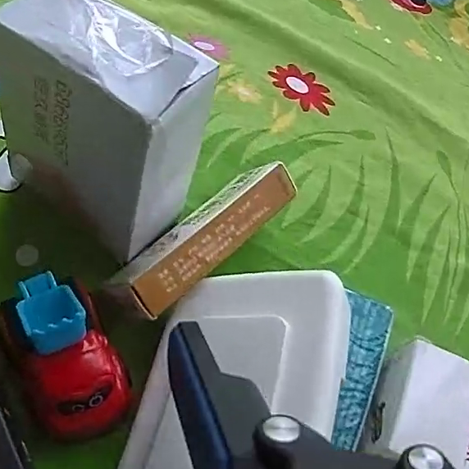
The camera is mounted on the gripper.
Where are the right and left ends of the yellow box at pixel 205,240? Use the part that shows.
286,166 and 122,311
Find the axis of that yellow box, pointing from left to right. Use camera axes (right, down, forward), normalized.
(0.64, -0.58, 0.51)
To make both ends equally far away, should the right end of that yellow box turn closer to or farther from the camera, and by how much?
Turn it closer to the camera by 29 deg.
